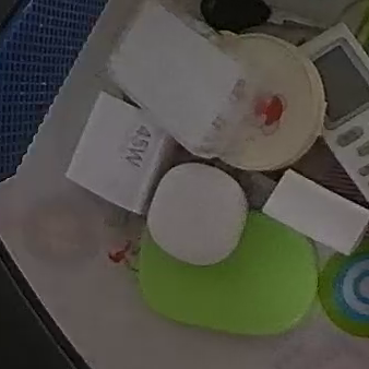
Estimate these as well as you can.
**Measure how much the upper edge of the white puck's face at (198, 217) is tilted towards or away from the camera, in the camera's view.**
2° away

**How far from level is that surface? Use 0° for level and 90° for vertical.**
3°

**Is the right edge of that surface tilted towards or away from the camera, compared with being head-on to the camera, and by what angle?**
18° towards

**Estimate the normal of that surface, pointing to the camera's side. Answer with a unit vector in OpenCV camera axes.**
[-0.33, -0.08, -0.94]

